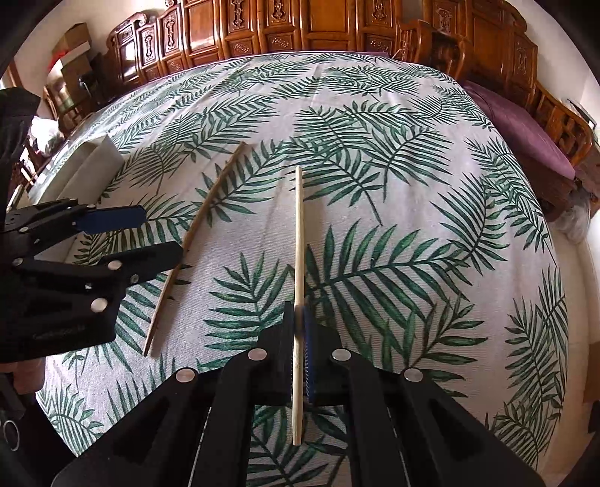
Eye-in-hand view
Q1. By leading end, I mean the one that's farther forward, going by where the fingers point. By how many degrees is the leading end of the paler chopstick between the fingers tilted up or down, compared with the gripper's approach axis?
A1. up by 47°

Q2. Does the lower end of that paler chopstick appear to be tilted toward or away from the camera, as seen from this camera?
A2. toward

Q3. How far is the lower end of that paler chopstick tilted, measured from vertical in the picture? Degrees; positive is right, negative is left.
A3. 0

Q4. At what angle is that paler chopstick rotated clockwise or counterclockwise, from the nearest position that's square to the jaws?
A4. 0°

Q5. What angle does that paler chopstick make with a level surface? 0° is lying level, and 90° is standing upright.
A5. 0°

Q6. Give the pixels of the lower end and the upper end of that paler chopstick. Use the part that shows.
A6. <298, 445> and <300, 166>

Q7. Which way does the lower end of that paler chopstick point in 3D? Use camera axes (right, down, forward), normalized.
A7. x=0.00, y=0.86, z=-0.50

